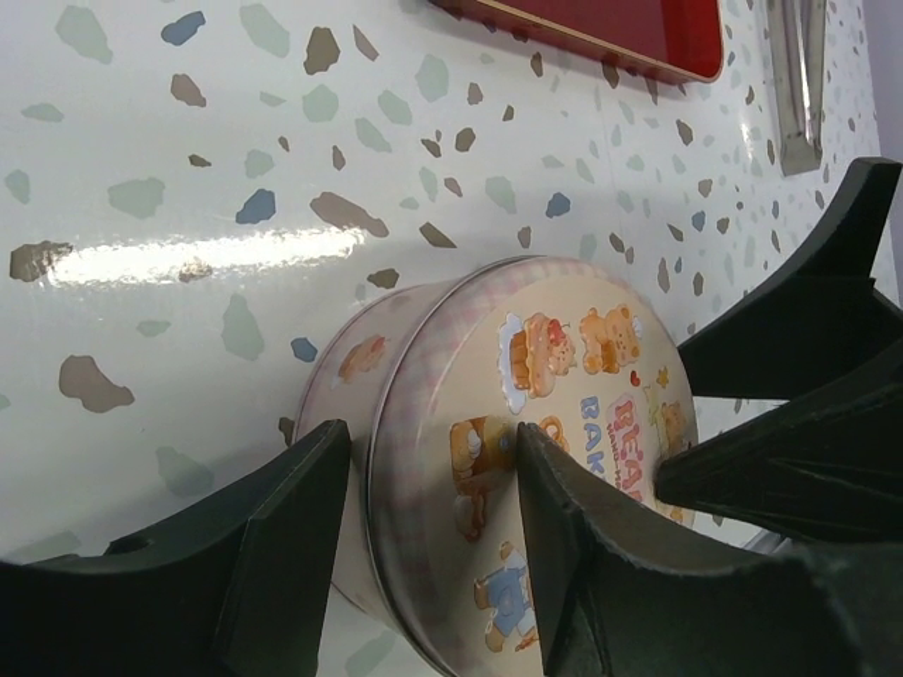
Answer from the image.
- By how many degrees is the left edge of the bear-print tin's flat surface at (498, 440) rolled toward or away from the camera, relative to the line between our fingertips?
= 36° toward the camera
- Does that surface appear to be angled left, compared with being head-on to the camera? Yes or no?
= no
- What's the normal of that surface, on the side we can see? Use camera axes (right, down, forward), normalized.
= x=0.59, y=-0.06, z=-0.81
